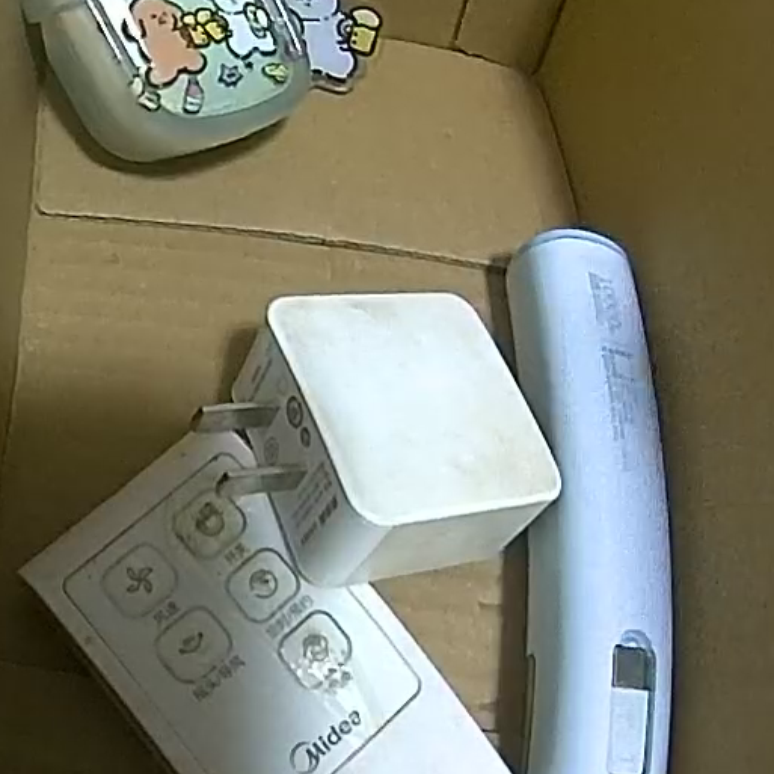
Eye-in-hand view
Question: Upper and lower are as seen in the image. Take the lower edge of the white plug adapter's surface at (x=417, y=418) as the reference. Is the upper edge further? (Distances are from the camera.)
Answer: yep

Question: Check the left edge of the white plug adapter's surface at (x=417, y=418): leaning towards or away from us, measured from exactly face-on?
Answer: towards

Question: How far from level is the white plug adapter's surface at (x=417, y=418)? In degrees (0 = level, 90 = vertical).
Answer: 16 deg

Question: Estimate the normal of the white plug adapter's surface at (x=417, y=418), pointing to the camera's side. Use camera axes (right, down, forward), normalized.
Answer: x=0.44, y=-0.57, z=-0.69

